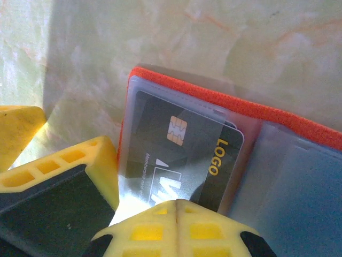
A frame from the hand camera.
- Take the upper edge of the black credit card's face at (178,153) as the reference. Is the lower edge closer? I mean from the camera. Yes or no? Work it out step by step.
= Normal (right, down, forward): (-0.54, 0.24, -0.81)
Result: no
